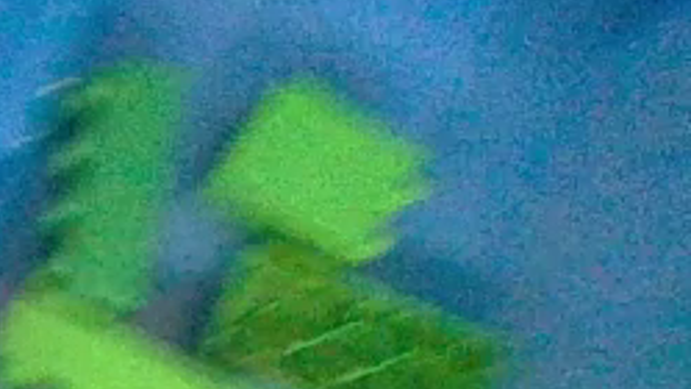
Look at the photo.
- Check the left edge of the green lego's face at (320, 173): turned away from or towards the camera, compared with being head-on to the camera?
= towards
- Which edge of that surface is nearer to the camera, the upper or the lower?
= lower
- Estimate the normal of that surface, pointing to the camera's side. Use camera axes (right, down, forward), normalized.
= (0.32, -0.22, -0.92)
